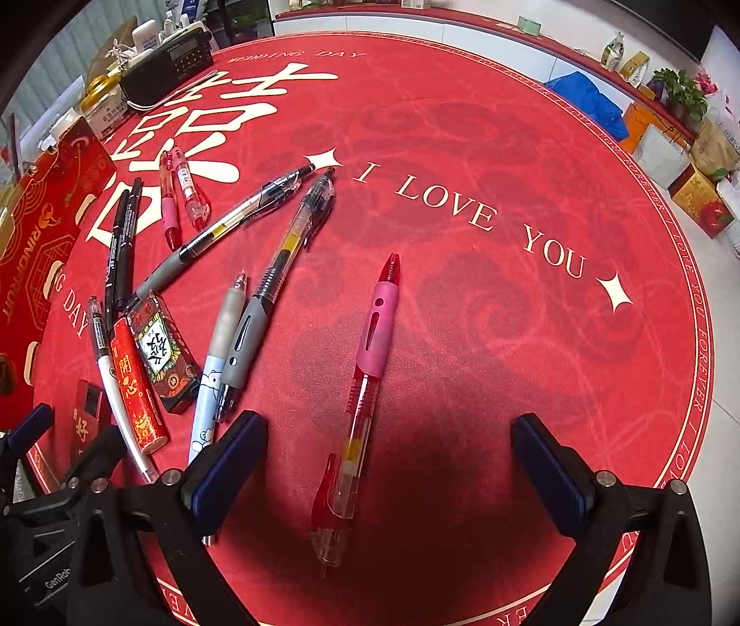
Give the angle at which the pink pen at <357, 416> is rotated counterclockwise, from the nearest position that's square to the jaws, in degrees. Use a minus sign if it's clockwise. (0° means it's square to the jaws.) -15
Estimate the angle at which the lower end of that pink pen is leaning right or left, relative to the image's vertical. Left by 13 deg
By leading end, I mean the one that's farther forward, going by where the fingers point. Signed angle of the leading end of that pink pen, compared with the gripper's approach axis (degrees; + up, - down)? 58
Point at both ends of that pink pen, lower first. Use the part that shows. <320, 576> and <396, 254>
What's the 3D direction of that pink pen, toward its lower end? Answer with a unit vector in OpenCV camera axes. (-0.24, 0.92, -0.32)
